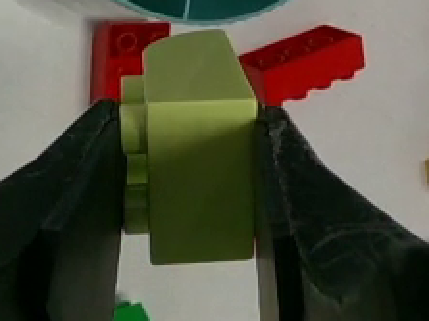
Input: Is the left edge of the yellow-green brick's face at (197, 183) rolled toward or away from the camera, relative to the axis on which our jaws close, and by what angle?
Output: 5° toward.
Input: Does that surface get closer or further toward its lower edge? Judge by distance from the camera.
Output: Further.
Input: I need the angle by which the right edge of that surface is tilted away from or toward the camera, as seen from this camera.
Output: 3° away.
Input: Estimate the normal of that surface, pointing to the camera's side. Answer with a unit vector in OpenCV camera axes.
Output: (0.08, 0.39, -0.92)
